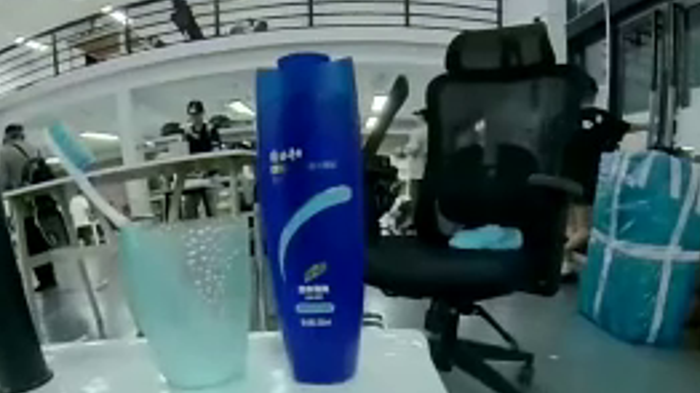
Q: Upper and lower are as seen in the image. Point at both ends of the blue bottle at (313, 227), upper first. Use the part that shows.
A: (300, 54) and (326, 384)
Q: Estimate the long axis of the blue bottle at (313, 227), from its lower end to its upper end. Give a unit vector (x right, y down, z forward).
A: x=-0.06, y=-1.00, z=0.00
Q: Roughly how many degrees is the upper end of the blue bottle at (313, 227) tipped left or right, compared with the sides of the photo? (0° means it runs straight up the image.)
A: left by 5 degrees
